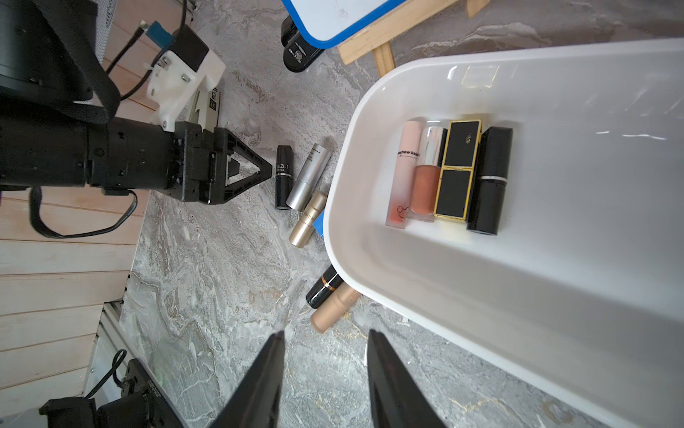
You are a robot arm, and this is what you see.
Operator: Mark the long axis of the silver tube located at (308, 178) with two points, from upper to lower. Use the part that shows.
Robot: (323, 147) and (292, 209)
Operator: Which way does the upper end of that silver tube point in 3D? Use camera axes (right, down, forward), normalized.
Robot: [0.50, -0.86, -0.12]
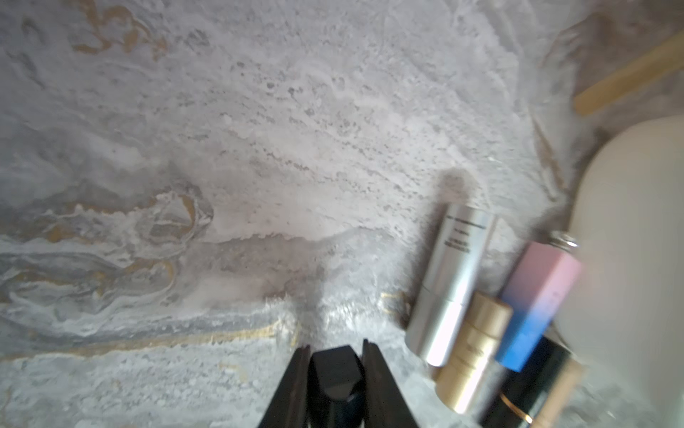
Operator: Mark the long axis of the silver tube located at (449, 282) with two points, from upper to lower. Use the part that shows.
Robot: (473, 208) and (423, 360)
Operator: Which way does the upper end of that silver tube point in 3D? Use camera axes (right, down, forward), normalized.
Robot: [0.29, -0.96, -0.07]
